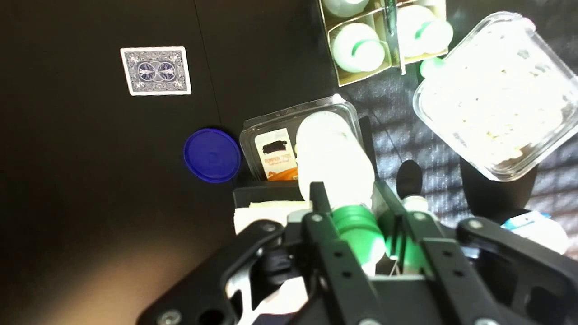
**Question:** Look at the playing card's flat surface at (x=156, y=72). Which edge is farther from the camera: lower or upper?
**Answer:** Lower.

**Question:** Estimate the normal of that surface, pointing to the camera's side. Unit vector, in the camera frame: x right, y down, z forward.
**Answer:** x=-0.07, y=0.41, z=-0.91

